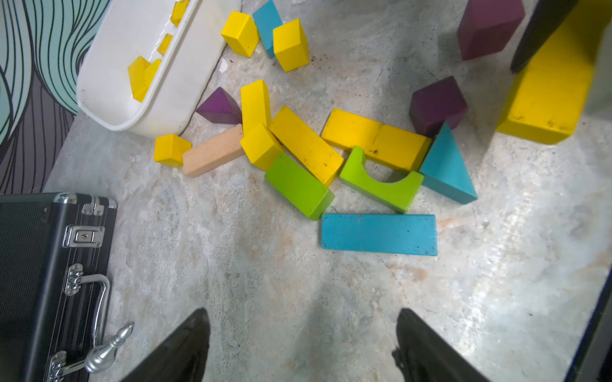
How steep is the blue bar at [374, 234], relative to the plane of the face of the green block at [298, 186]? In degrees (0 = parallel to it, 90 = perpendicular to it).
2 degrees
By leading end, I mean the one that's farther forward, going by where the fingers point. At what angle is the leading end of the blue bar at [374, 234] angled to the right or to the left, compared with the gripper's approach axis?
71 degrees left
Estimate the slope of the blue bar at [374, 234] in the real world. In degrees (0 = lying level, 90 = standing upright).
0 degrees
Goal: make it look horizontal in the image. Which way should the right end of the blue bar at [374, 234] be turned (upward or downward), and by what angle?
Turn it 3 degrees up
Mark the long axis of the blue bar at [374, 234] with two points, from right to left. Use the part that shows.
[436, 237] and [321, 230]
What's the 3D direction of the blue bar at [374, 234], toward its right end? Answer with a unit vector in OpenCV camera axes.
x=0.94, y=-0.01, z=-0.34
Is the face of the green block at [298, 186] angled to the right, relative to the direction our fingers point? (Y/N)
N
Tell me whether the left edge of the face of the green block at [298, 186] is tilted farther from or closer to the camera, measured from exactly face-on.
Farther
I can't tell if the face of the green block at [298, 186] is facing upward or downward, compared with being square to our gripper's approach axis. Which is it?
Up
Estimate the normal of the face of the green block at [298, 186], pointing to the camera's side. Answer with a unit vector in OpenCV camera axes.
x=-0.30, y=-0.19, z=-0.93
